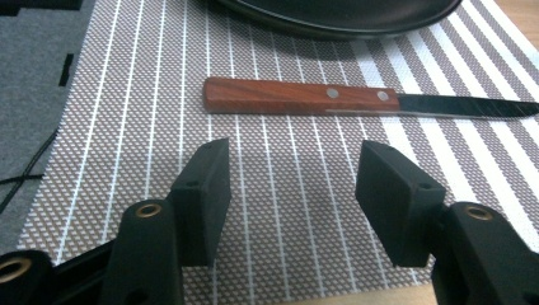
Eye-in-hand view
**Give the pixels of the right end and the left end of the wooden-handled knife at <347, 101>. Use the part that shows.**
<538, 112> and <203, 94>

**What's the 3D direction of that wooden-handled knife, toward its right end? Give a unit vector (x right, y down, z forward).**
(0.97, 0.01, 0.23)

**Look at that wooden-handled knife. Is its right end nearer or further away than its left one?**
Further away

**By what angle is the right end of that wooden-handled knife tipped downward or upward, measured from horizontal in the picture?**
3 degrees down

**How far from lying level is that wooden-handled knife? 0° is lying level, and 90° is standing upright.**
3 degrees

